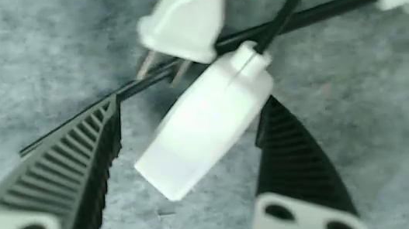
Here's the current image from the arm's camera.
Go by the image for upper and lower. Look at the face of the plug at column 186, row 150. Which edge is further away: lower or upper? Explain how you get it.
Normal (right, down, forward): (-0.10, 0.44, -0.89)
Result: Lower.
